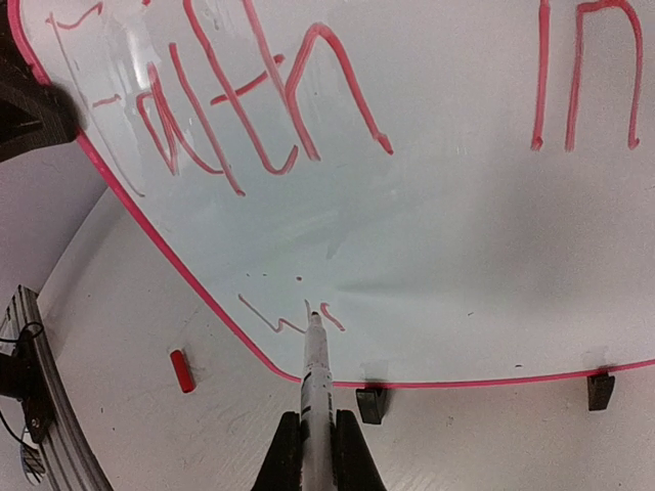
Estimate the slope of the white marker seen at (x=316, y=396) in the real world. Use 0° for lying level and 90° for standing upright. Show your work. Ends: lower (x=316, y=490); upper (x=316, y=302)
Axis, upper to lower (right, down, forward): (0.03, 0.34, -0.94)
Up: (-0.36, -0.43, -0.83)
Result: 38 degrees.
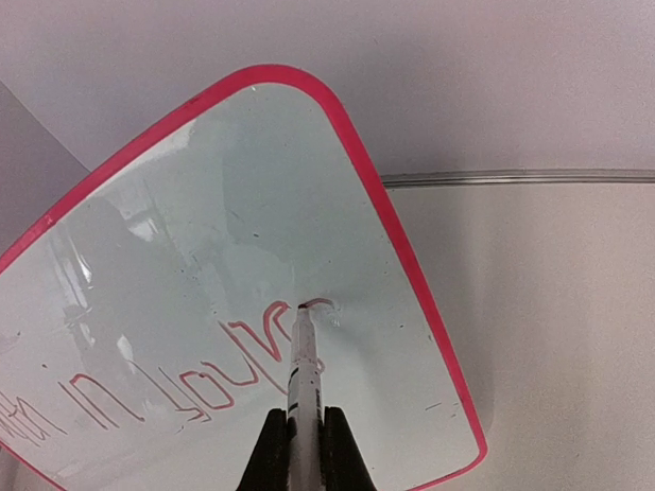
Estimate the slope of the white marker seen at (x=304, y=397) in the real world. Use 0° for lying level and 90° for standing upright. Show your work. Ends: upper (x=303, y=304); lower (x=306, y=490)
Axis, lower to upper (right, down, forward): (-0.07, -0.25, 0.97)
Up: (-0.37, -0.54, -0.75)
Result: 35 degrees.
